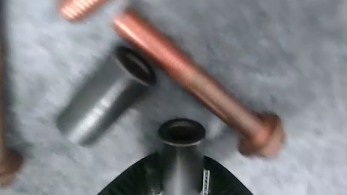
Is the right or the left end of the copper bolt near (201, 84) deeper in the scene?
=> right
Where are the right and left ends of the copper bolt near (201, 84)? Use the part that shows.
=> (277, 152) and (119, 12)
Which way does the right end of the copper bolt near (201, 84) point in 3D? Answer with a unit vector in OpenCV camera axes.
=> x=0.75, y=0.61, z=0.26
